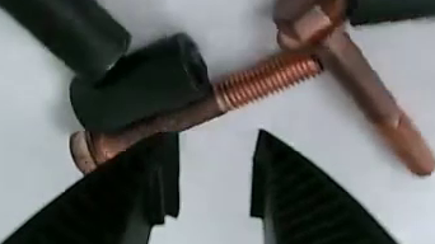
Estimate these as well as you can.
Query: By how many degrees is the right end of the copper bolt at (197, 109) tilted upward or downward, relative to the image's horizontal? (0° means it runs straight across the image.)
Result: Up by 23°
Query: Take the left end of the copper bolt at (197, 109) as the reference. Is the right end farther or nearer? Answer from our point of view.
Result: Nearer
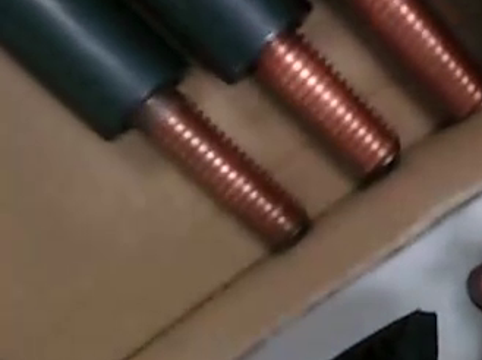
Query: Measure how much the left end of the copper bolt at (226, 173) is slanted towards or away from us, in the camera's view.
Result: Towards by 5°
